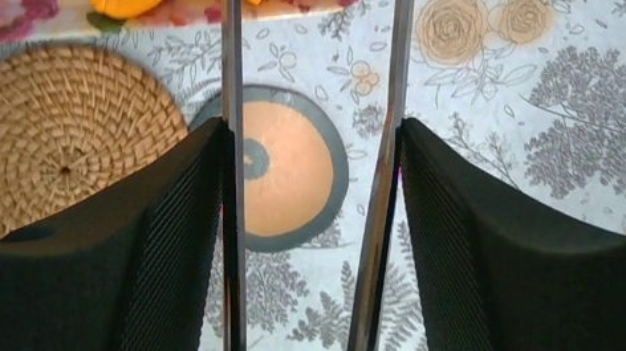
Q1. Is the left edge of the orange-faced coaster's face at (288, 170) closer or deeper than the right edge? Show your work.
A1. Normal (right, down, forward): (0.21, 0.43, -0.88)
Result: Closer.

